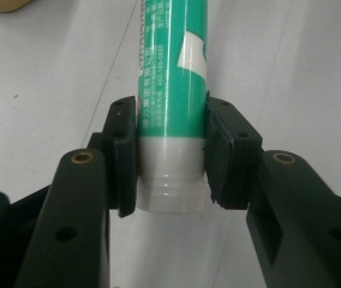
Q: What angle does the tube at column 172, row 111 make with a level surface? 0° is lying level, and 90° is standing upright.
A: 10°
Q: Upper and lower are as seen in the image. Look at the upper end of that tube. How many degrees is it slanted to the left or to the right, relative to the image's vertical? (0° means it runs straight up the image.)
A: to the right by 1°
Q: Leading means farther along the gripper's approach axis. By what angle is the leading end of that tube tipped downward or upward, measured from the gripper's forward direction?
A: upward by 73°
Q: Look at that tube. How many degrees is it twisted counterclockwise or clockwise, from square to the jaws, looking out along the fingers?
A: clockwise by 1°
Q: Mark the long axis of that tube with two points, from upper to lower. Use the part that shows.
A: column 174, row 0 and column 170, row 213
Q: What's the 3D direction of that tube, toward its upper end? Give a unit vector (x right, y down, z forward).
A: x=0.02, y=-1.00, z=0.00
